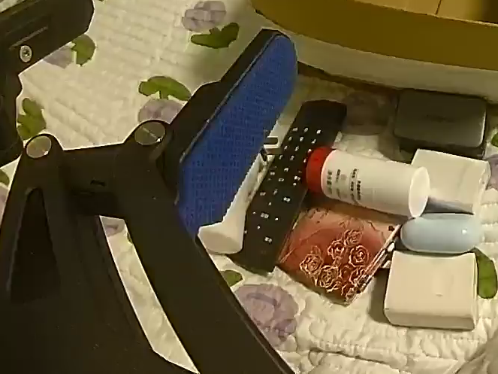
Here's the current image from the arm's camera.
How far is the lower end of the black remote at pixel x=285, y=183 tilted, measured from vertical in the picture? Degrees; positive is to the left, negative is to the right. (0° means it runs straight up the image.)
23
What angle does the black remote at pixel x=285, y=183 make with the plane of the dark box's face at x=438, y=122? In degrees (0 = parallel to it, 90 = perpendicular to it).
18°
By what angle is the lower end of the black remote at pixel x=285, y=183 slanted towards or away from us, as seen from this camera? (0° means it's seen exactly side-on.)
24° towards
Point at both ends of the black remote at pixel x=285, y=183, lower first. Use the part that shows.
x=250, y=271 and x=324, y=95
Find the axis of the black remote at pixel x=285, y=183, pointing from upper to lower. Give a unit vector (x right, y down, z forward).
[-0.43, 0.83, -0.35]
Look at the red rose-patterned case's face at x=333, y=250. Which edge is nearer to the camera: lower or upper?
Lower
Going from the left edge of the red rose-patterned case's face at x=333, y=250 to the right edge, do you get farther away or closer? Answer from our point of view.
Closer
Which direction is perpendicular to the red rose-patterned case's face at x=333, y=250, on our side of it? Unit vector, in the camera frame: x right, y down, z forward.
[-0.40, -0.60, -0.69]
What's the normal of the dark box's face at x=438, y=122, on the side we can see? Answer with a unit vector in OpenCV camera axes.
[-0.40, -0.22, -0.89]
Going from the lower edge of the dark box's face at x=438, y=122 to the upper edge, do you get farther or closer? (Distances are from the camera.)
Farther
